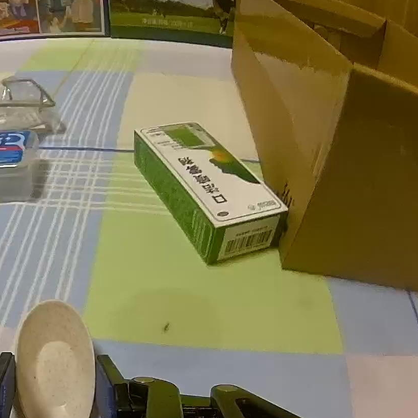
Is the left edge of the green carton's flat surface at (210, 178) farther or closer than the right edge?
closer
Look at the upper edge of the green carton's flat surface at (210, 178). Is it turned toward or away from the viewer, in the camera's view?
away
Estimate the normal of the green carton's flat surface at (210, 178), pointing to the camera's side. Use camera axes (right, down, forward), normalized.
(0.17, -0.76, -0.62)
